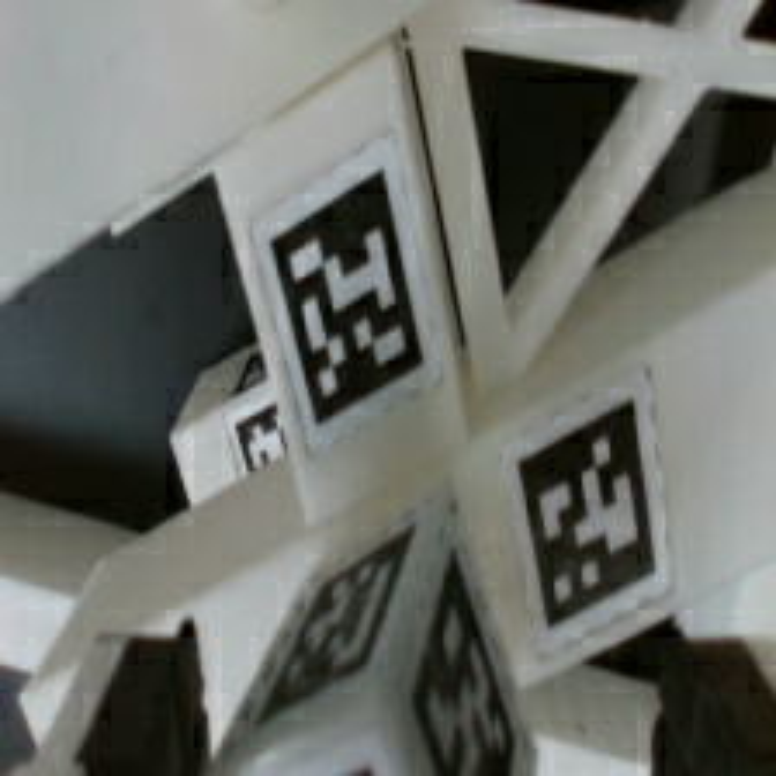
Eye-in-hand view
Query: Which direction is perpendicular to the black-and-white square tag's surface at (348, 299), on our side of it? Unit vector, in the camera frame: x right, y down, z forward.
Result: (-0.04, 0.35, -0.93)
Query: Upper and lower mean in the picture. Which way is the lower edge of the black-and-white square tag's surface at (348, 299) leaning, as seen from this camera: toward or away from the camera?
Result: Away
